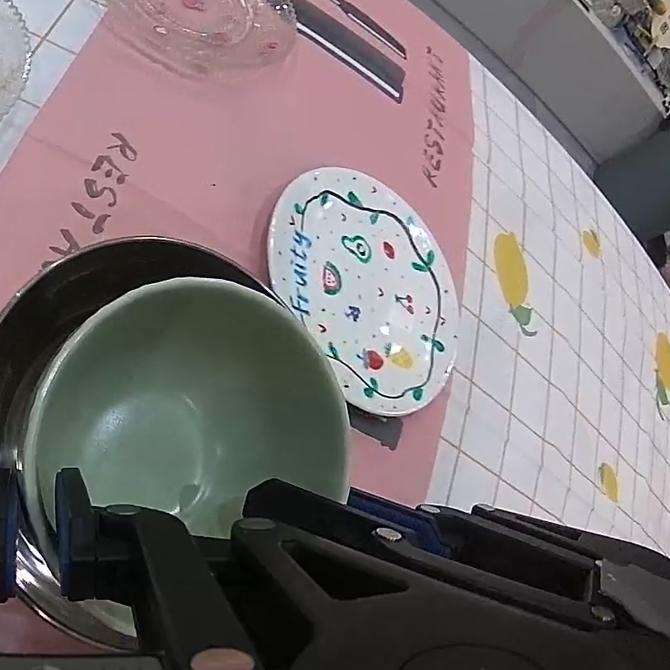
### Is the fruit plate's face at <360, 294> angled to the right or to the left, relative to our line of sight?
Right

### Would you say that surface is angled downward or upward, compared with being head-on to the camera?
Up

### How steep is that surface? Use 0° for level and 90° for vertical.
1°

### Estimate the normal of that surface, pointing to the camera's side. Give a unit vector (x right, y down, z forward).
[0.61, -0.27, -0.74]

